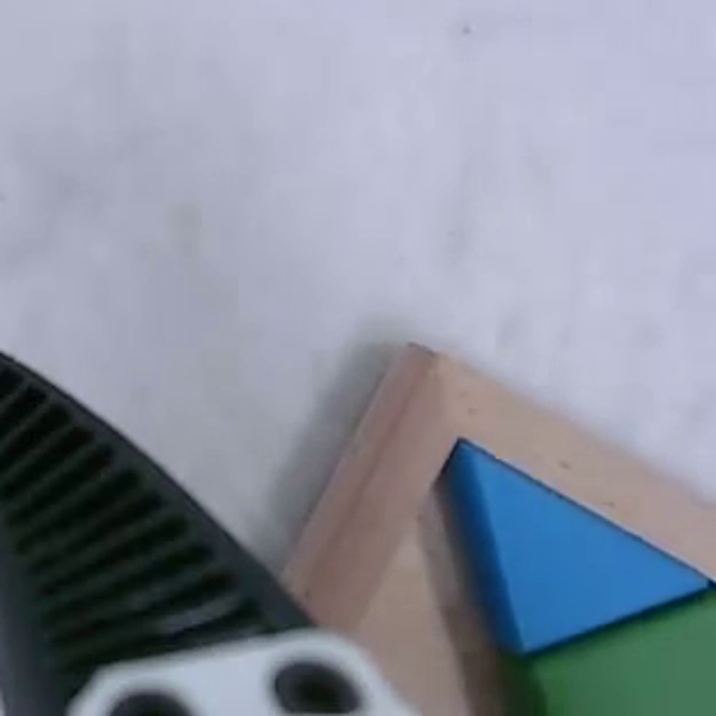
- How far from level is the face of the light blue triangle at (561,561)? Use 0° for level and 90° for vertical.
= 3 degrees
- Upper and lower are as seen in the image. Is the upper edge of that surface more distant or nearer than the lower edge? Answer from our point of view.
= nearer
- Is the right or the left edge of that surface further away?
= right
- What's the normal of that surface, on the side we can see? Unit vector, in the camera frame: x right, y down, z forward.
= (0.46, 0.11, -0.88)
